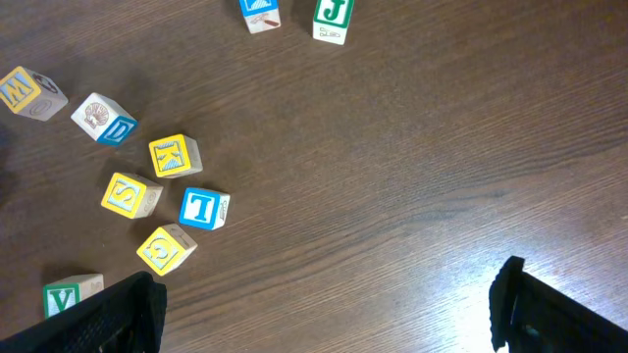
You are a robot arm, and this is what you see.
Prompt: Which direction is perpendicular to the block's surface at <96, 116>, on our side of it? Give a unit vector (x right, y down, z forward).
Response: [-0.01, -0.03, -1.00]

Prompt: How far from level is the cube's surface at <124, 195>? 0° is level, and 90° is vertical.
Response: 0°

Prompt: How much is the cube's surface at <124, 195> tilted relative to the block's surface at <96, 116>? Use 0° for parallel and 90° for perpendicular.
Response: 1°

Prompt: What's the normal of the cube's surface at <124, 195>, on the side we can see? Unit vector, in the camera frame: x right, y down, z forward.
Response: [0.01, -0.04, -1.00]

